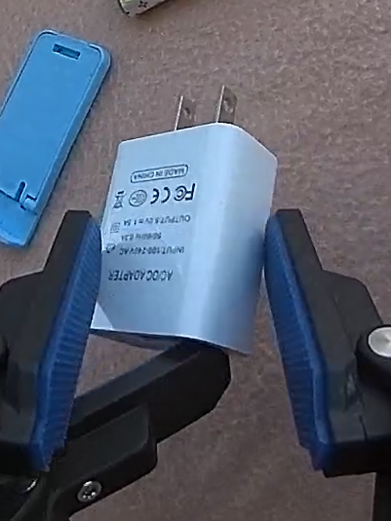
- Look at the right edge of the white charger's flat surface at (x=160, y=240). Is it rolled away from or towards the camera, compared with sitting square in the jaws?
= Towards
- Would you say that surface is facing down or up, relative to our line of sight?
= Up
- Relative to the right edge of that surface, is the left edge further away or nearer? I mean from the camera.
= Further away
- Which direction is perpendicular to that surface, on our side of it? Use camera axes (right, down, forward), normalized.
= [-0.60, -0.31, -0.74]
